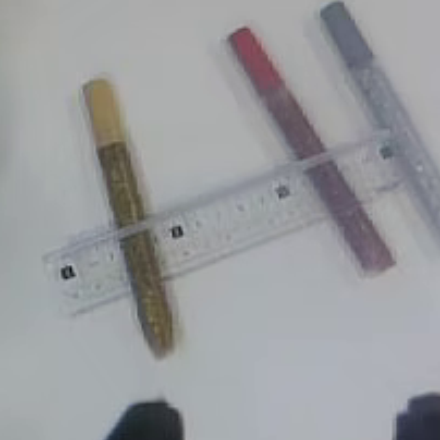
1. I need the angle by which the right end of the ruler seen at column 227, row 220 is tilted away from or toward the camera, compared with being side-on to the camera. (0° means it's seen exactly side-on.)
4 degrees away from the camera
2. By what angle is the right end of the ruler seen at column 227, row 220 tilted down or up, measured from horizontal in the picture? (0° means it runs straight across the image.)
21 degrees up
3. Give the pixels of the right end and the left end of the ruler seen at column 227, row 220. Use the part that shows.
column 399, row 155 and column 53, row 286
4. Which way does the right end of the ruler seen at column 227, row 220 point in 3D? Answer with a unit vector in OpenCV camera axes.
x=0.93, y=-0.35, z=0.06
